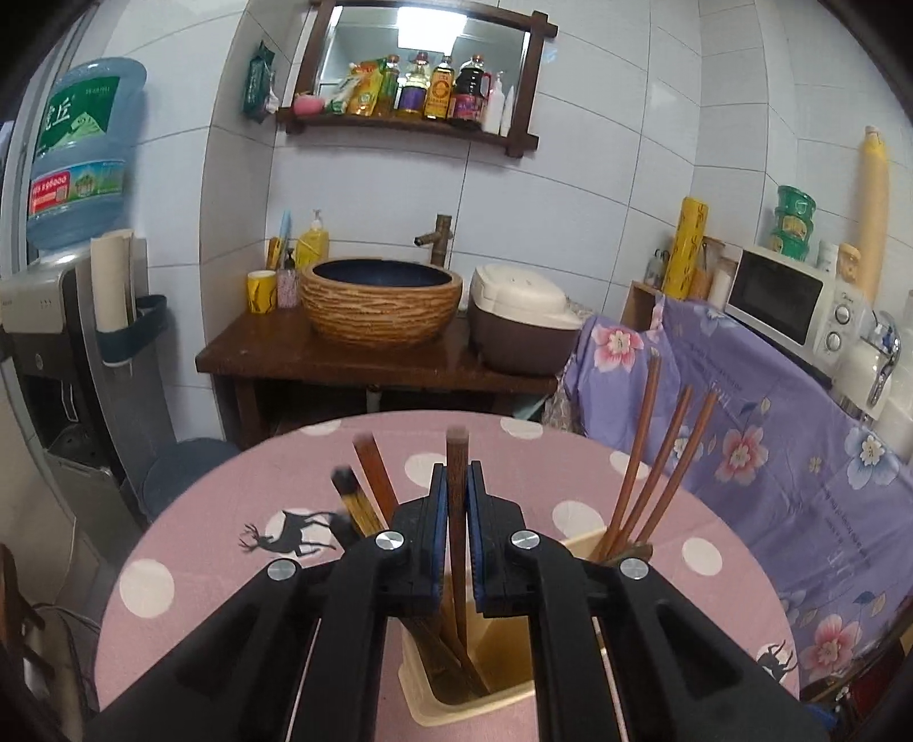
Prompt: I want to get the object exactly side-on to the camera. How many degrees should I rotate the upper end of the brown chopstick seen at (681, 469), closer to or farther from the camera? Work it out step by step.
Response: Ends: upper (714, 391); lower (639, 543)
Axis, lower to upper (right, down, forward): (0.43, -0.90, -0.04)
Result: 0 degrees

